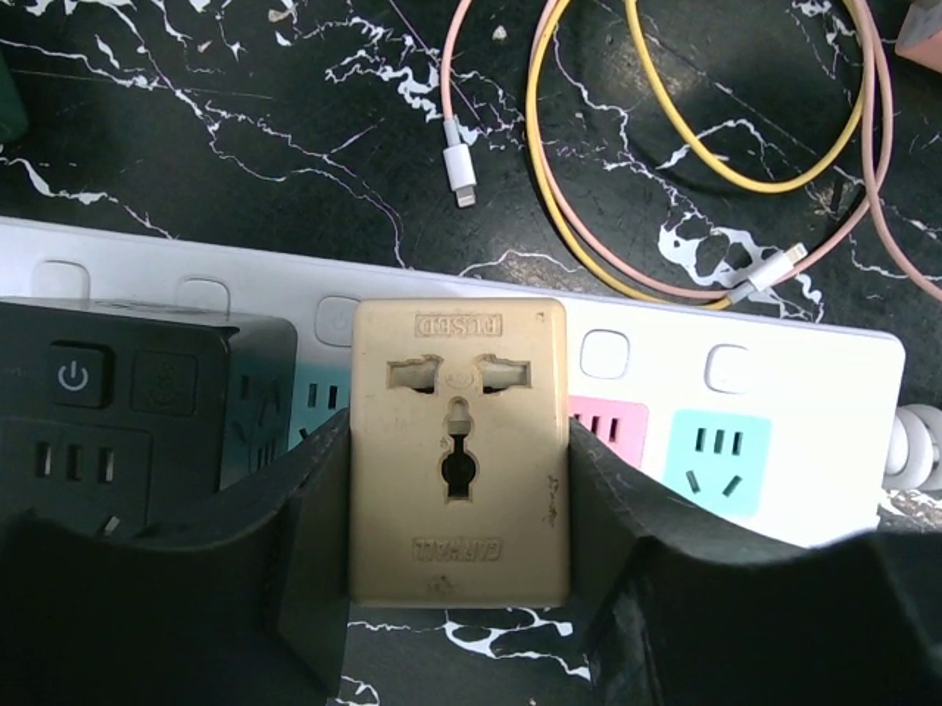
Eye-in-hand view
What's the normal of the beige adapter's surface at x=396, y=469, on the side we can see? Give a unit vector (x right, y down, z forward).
[-0.02, -0.15, -0.99]
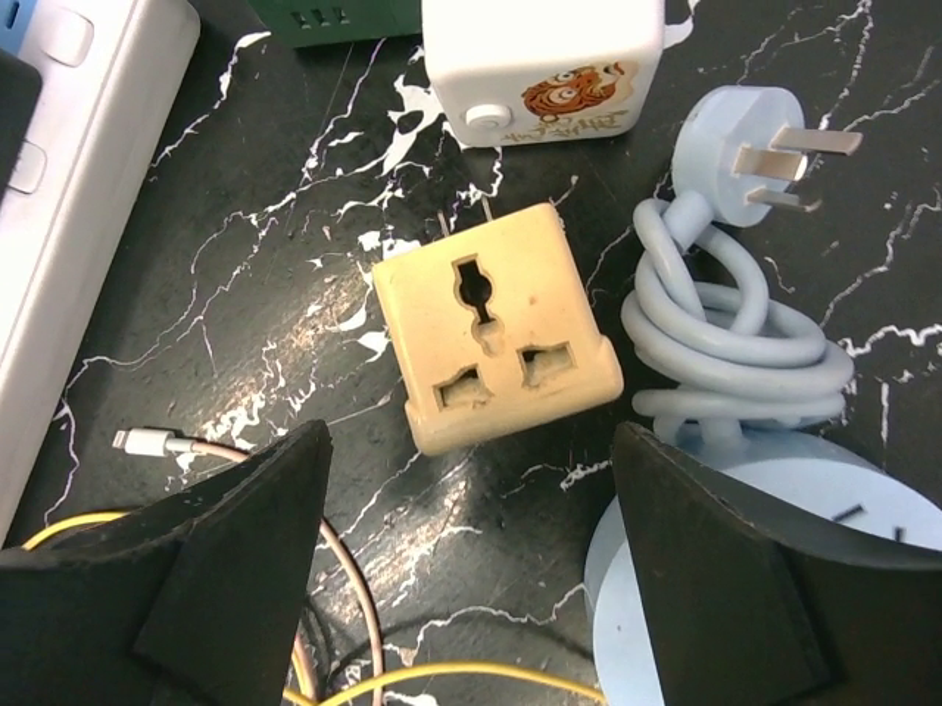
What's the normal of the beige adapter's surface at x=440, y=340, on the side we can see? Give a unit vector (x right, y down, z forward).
[-0.15, 0.02, -0.99]
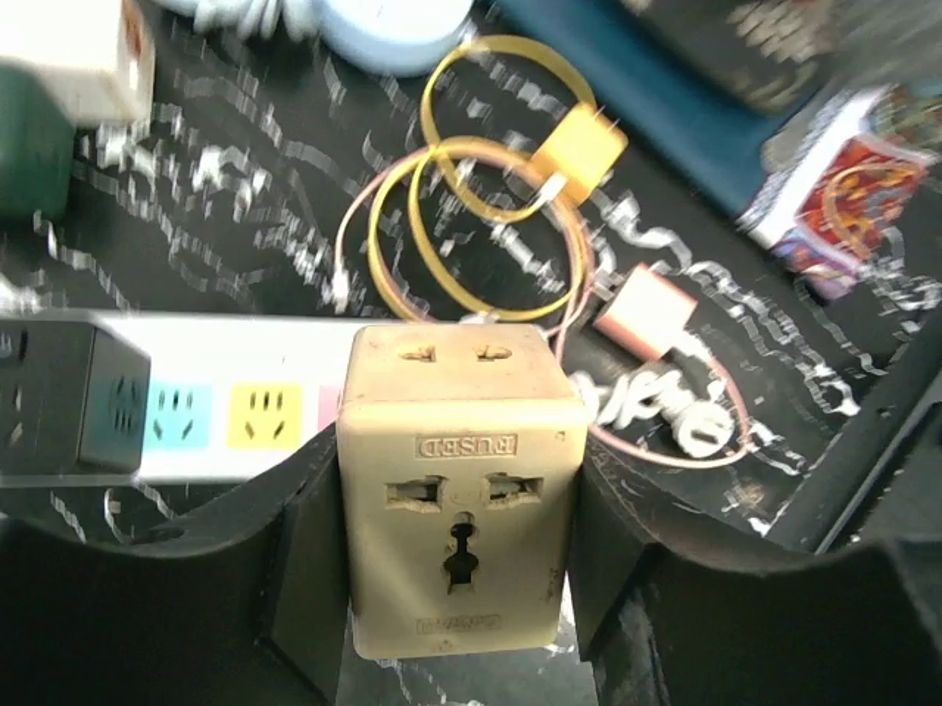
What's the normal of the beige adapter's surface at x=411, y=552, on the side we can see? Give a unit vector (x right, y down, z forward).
[0.12, 0.39, -0.91]
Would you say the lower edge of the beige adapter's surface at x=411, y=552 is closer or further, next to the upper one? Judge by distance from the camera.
Further.
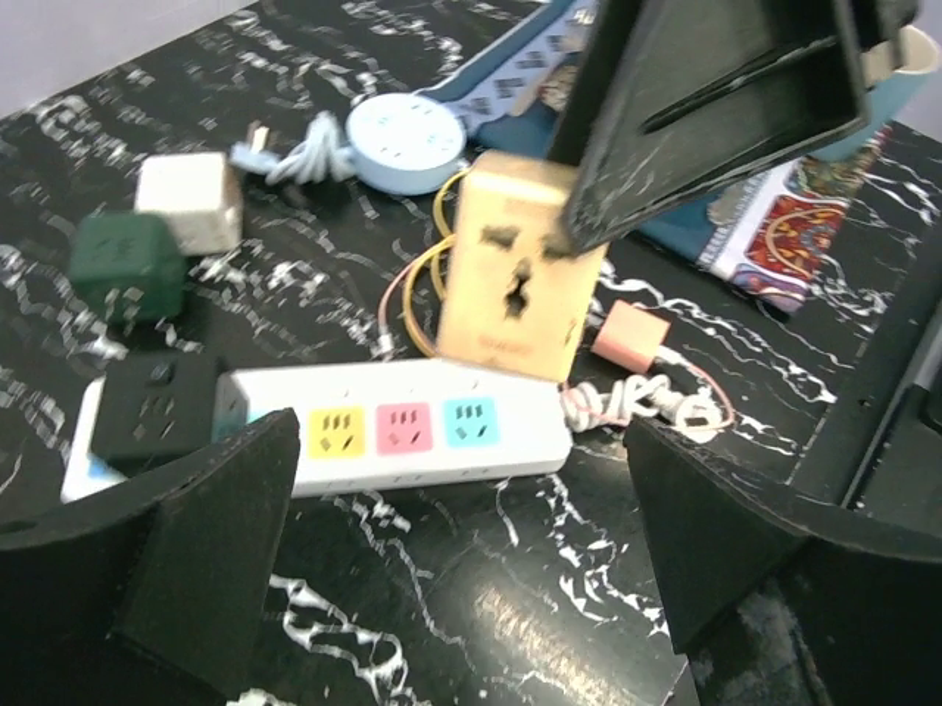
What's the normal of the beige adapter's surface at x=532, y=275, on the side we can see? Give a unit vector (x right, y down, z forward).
[-0.14, 0.49, -0.86]
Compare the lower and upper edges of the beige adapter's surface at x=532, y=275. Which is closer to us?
Upper.
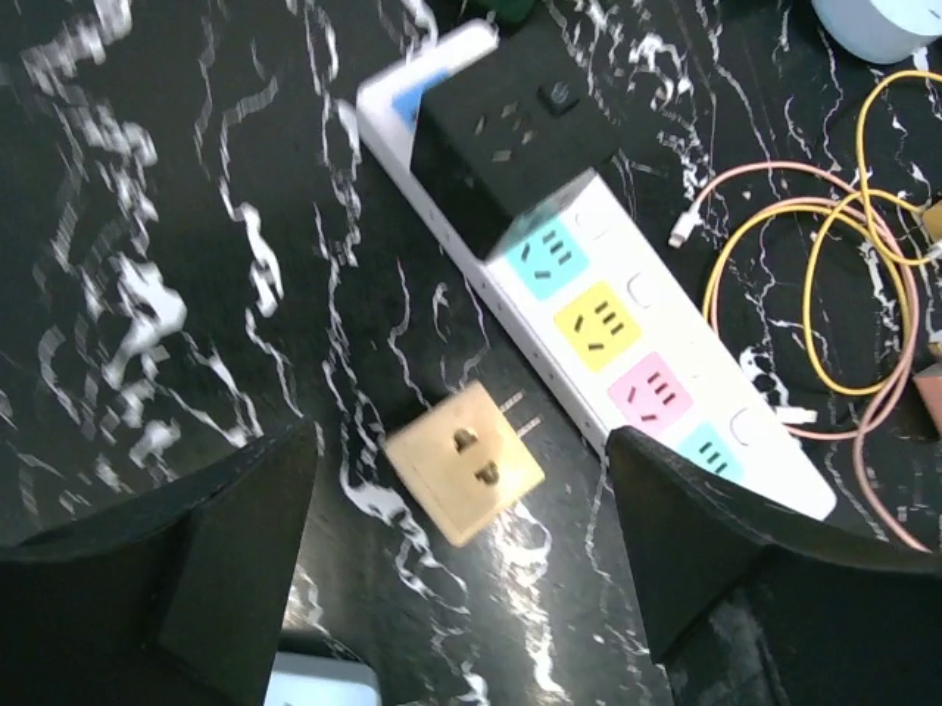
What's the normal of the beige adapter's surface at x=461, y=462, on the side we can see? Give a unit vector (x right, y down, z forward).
[0.19, -0.14, -0.97]
